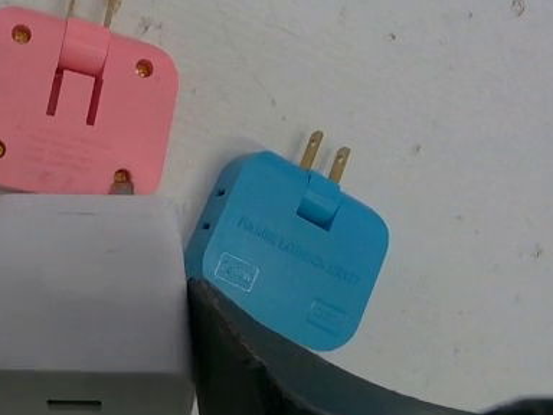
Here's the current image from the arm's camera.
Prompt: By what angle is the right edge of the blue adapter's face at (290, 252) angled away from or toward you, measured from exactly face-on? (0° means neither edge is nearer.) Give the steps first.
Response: Normal (right, down, forward): [0.50, -0.02, -0.87]
Result: 31° away

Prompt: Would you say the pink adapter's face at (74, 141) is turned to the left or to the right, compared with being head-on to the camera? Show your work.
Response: Normal (right, down, forward): [0.50, -0.01, -0.87]
Result: Right

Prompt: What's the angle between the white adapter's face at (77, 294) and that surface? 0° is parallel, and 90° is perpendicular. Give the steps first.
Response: Normal (right, down, forward): [0.23, -0.65, -0.72]
Other normal: [0.50, -0.01, -0.87]
Result: 42°

